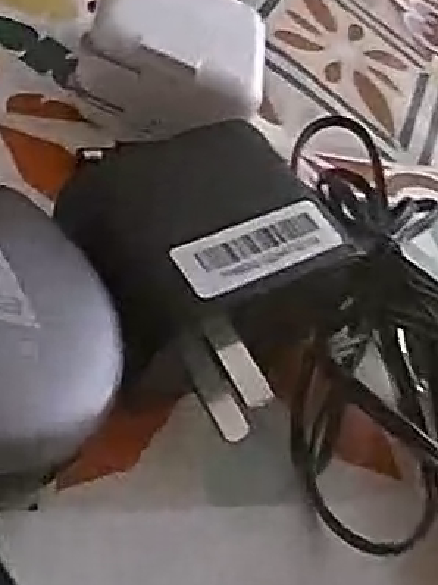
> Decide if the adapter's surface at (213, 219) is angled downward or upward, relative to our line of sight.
Up.
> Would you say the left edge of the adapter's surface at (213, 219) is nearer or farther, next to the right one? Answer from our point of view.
Nearer.
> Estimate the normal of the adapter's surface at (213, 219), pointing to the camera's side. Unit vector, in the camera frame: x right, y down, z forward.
(0.28, -0.61, -0.74)
